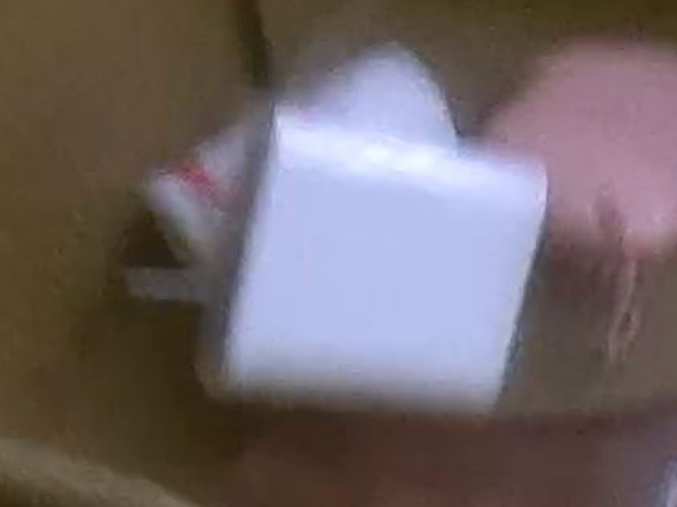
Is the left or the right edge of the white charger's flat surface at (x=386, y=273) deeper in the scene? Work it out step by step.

Normal (right, down, forward): x=0.27, y=-0.02, z=-0.96
Result: The right edge.

